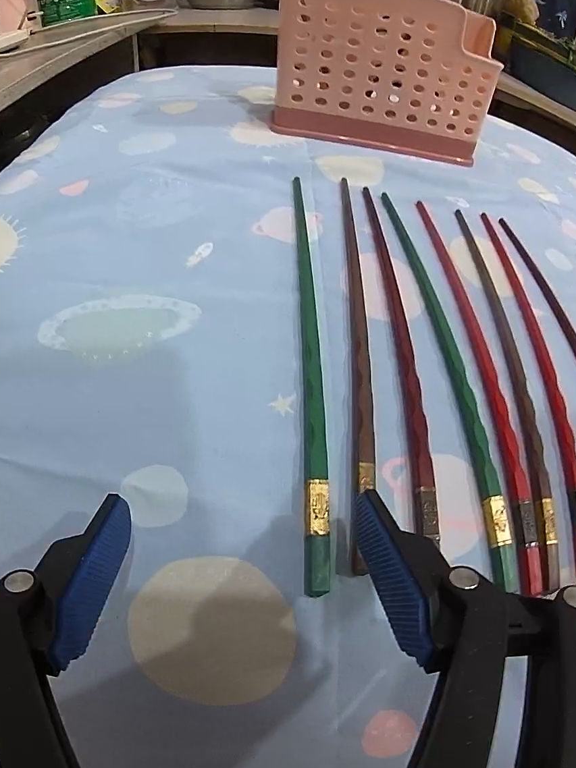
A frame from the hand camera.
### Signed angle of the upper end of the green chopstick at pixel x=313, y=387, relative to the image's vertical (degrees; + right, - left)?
-3

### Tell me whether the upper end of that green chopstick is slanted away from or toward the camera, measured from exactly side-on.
away

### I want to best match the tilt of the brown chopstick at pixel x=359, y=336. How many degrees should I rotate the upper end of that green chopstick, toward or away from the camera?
0 deg

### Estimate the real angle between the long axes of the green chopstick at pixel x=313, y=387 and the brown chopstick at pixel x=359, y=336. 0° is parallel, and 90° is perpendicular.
4 deg

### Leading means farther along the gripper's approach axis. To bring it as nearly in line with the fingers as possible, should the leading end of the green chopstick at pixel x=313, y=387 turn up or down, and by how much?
turn it 43 deg down

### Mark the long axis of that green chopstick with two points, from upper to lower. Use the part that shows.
x=295, y=177 and x=317, y=597

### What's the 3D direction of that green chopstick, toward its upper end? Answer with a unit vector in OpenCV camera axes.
[-0.01, -0.84, 0.54]

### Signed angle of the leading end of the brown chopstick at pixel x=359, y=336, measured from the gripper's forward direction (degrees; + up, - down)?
43

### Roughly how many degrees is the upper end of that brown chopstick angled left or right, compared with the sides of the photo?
4 deg left

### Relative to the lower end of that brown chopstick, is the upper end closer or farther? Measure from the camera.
farther

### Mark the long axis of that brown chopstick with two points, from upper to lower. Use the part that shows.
x=342, y=179 and x=363, y=494

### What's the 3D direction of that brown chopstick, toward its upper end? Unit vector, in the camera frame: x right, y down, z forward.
[0.06, -0.84, 0.54]

